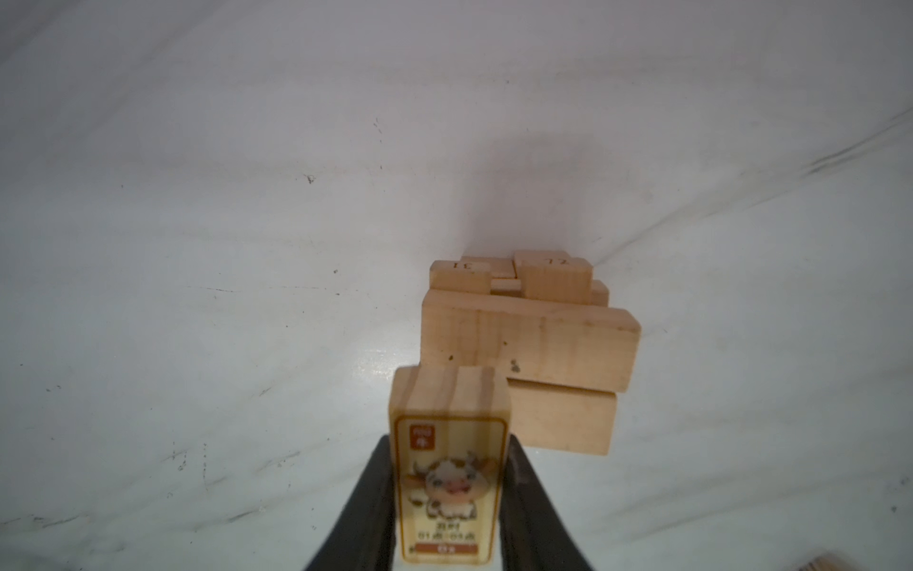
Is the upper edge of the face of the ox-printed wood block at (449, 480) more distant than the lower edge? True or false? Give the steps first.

Normal (right, down, forward): (0.00, 0.43, -0.90)
Result: false

